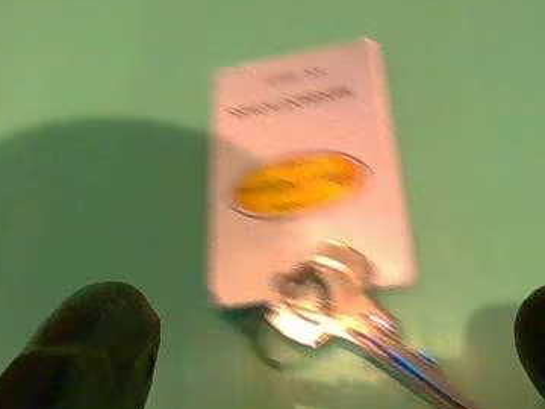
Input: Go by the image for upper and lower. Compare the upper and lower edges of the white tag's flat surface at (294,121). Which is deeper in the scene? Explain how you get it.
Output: Normal (right, down, forward): [-0.27, -0.58, -0.77]
Result: the upper edge
